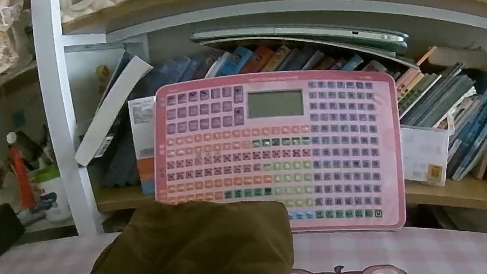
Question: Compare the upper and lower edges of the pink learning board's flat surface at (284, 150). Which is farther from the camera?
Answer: upper

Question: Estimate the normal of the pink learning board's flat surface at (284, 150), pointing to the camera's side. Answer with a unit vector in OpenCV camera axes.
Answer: [-0.12, -0.27, -0.96]

